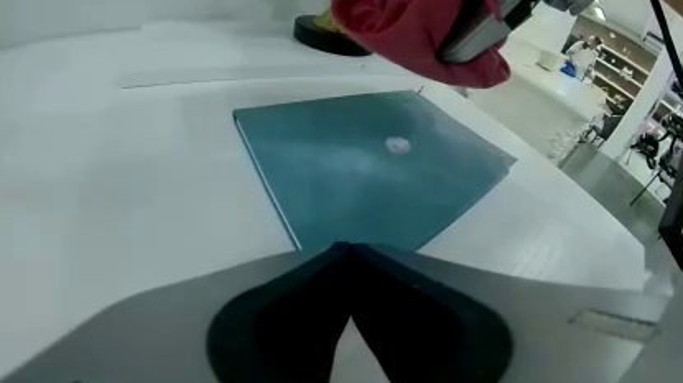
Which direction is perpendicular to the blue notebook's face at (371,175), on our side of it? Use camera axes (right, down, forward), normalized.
[0.22, -0.65, -0.73]
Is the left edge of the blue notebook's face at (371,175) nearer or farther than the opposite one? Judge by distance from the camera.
Nearer
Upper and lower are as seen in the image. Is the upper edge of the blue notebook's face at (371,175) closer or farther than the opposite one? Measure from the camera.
Farther
